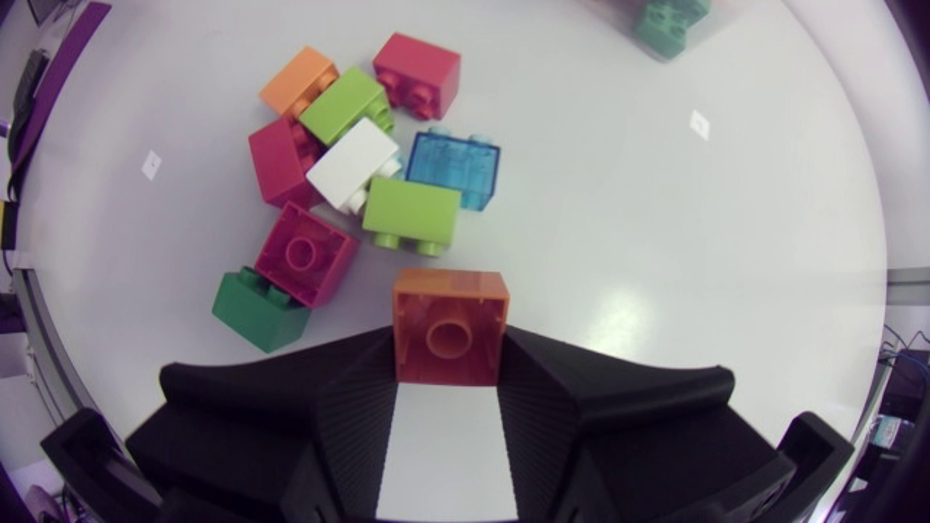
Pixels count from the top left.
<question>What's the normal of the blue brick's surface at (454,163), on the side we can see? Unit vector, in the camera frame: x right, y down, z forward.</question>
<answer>x=0.06, y=0.04, z=-1.00</answer>
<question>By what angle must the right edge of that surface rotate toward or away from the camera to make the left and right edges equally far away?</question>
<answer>Turn it toward the camera by 1 degree.</answer>
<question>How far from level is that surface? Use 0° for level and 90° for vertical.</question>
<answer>4 degrees.</answer>
